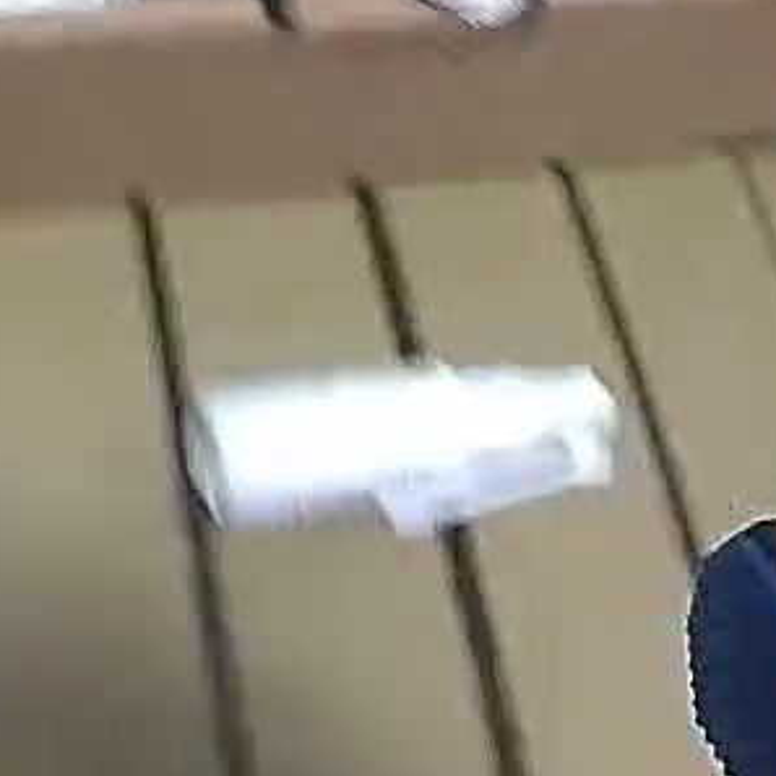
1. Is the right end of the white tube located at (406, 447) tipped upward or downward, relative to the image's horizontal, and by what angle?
4° upward
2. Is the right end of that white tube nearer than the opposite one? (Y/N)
N
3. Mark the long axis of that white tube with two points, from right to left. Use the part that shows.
(624, 428) and (188, 461)
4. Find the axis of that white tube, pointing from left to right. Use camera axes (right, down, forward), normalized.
x=0.92, y=-0.05, z=0.38
